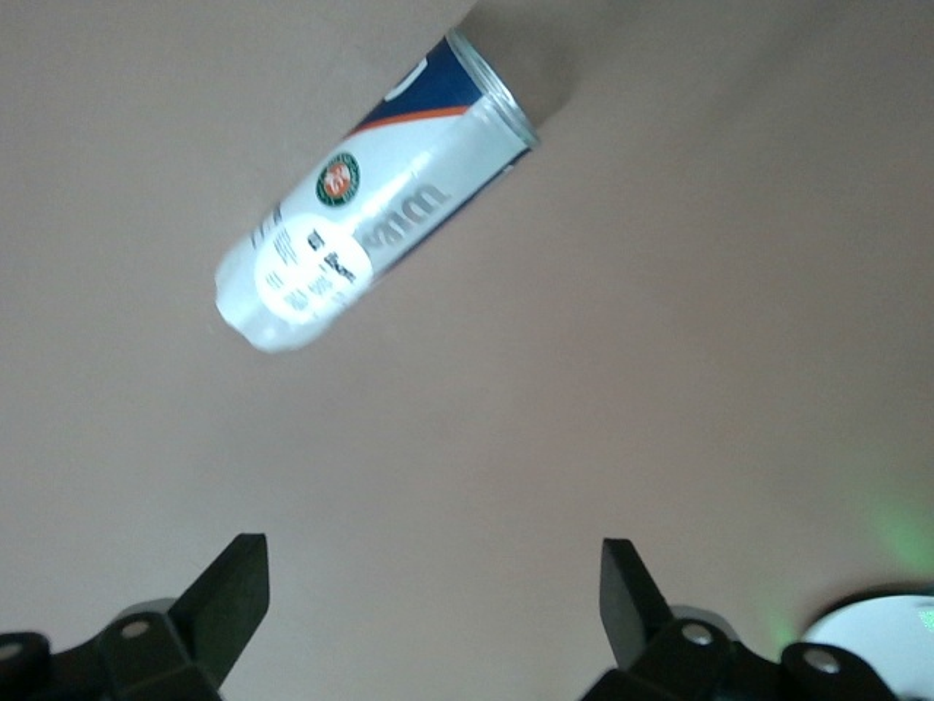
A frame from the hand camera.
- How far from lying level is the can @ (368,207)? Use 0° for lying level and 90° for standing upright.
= 0 degrees
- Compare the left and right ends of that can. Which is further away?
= the left end
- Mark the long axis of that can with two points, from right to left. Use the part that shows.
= (500,78) and (240,333)
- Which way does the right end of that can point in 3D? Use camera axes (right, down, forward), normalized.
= (0.74, -0.57, -0.37)
